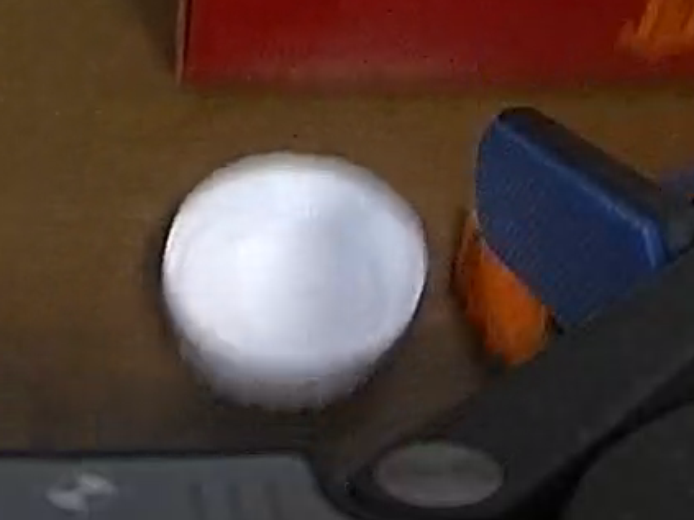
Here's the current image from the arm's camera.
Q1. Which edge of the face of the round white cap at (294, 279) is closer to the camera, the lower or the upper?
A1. lower

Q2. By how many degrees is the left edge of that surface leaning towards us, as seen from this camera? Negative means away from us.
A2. 7

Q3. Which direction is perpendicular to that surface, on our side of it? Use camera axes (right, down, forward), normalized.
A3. (0.14, -0.46, -0.88)

